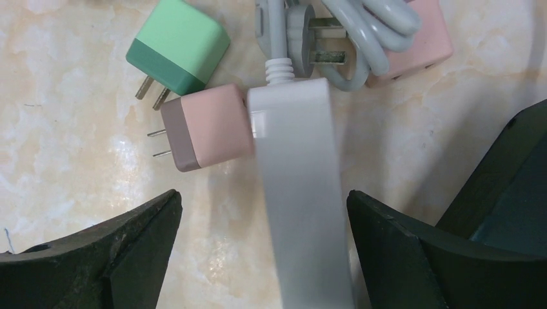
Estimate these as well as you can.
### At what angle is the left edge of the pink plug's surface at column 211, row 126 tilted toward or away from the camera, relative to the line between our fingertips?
away by 2°

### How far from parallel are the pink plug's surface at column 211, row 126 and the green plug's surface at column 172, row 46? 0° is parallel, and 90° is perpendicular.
3°

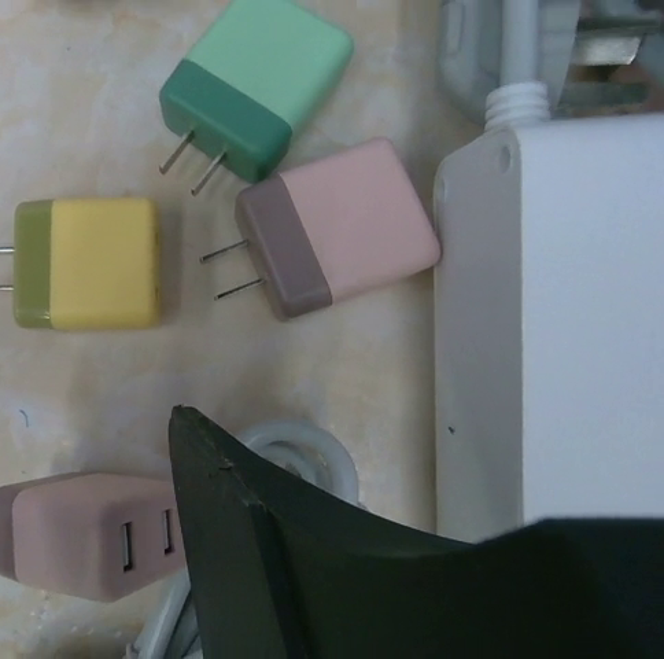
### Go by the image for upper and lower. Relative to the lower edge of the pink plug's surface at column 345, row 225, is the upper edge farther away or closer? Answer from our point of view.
farther away

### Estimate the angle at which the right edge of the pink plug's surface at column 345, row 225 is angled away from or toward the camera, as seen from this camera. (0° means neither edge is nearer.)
away by 12°

